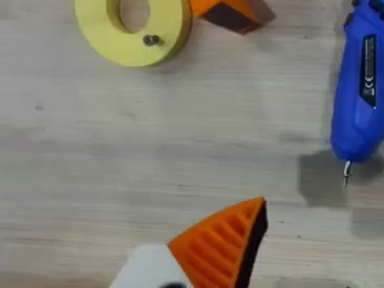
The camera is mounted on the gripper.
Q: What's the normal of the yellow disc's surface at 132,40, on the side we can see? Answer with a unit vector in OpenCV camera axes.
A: [-0.40, 0.18, -0.90]
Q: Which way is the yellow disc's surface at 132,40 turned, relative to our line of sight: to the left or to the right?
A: left
